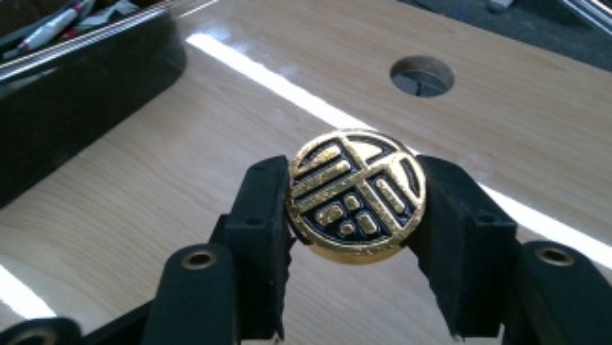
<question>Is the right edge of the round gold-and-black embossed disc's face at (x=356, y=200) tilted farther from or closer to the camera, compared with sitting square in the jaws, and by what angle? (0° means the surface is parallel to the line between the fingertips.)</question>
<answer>closer by 9 deg</answer>
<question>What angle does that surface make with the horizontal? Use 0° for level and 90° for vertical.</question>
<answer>9 deg</answer>
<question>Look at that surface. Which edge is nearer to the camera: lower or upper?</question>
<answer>lower</answer>
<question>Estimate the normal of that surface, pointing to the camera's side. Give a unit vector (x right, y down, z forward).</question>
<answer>[-0.17, -0.52, -0.84]</answer>
